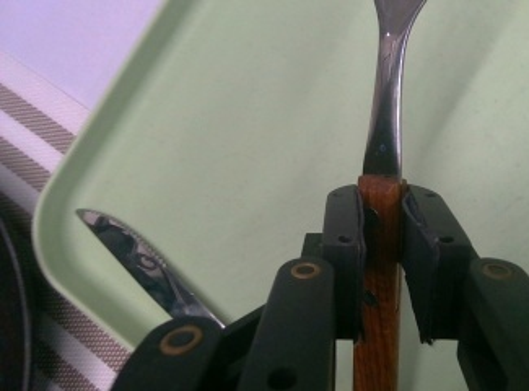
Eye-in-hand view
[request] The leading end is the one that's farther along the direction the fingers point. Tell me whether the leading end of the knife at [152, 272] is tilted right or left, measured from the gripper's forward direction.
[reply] left
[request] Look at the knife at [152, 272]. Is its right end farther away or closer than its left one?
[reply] closer
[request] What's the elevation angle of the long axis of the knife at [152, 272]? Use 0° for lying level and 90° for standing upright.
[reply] 0°
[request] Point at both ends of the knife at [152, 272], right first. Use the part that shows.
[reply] [216, 333] and [83, 206]
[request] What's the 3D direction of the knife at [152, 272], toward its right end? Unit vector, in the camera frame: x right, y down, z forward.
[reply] [0.72, 0.61, -0.34]
